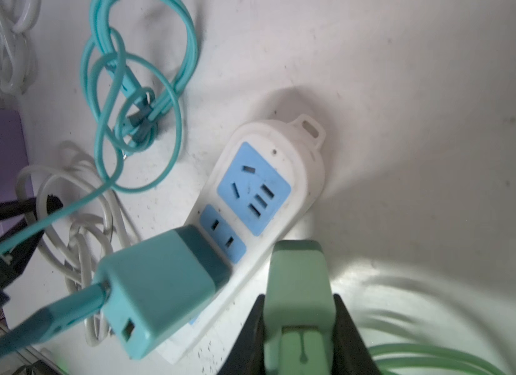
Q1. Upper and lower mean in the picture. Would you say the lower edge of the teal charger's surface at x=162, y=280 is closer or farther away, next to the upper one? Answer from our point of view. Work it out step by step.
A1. Normal (right, down, forward): x=0.28, y=-0.69, z=-0.67
Result: Closer

